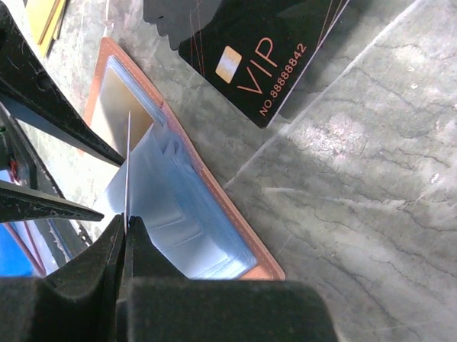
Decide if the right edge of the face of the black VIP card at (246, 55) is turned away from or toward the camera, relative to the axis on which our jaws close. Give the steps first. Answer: Normal (right, down, forward): [-0.67, 0.20, -0.71]
Line between the fingertips: [0.97, 0.00, 0.25]
Result: toward
